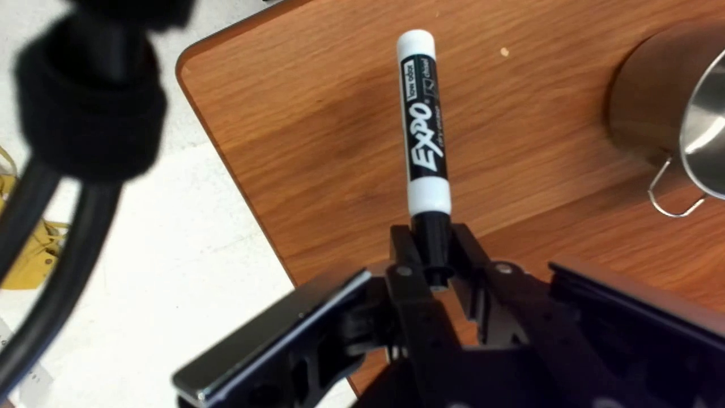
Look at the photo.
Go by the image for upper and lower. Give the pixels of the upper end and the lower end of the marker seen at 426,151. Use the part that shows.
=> 417,29 and 435,266
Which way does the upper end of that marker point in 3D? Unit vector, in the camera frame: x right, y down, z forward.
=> (-0.01, -0.94, 0.34)
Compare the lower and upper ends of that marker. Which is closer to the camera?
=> the lower end
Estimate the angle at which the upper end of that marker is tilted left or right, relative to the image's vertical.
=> left by 4°
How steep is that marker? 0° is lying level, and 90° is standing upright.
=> 42°
